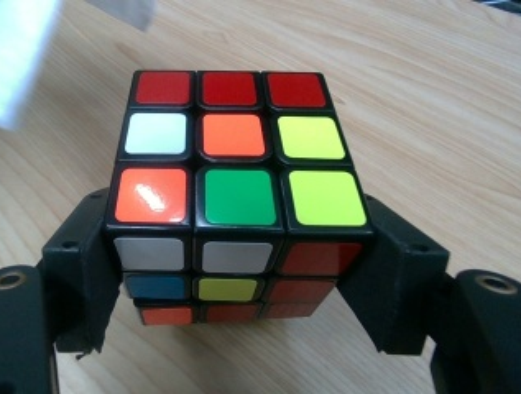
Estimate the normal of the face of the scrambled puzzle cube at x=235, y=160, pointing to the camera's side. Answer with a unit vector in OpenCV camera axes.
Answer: x=0.18, y=-0.53, z=-0.83
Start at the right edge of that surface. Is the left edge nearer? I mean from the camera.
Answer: Yes
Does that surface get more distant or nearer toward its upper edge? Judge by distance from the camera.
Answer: More distant
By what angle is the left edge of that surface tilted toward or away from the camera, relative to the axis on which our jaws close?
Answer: 0 degrees
